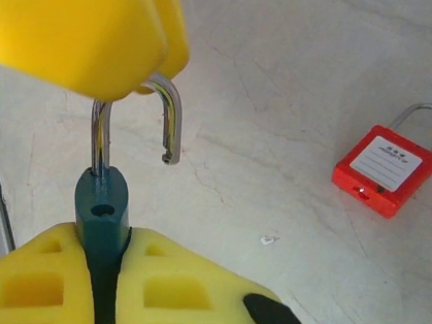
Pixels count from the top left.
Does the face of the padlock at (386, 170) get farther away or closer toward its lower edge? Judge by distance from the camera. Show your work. Normal (right, down, forward): [-0.08, -0.50, -0.86]
Result: closer
